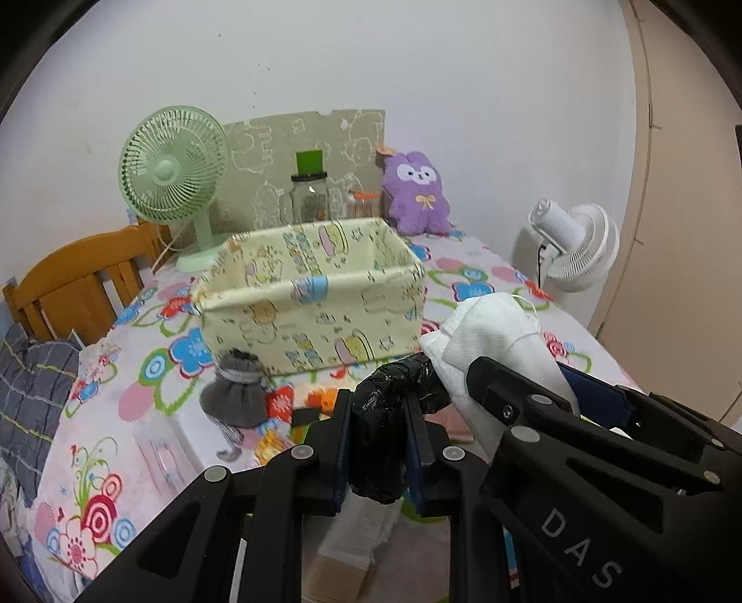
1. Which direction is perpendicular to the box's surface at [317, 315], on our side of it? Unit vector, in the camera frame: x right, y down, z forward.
[0.24, 0.54, -0.81]
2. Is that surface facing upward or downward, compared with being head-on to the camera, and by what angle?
downward by 36 degrees
